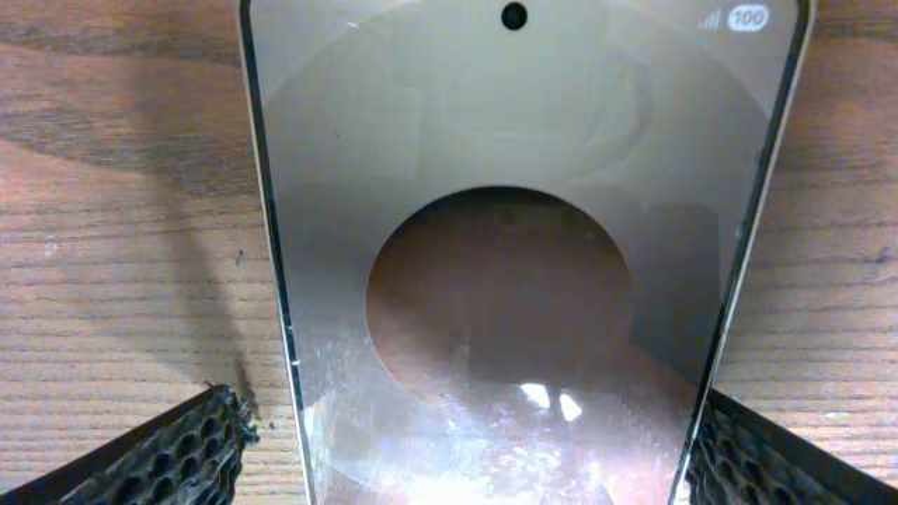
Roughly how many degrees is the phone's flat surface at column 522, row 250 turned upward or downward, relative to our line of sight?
22° down
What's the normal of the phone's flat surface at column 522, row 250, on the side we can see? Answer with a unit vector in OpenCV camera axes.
(-0.02, 0.37, -0.93)
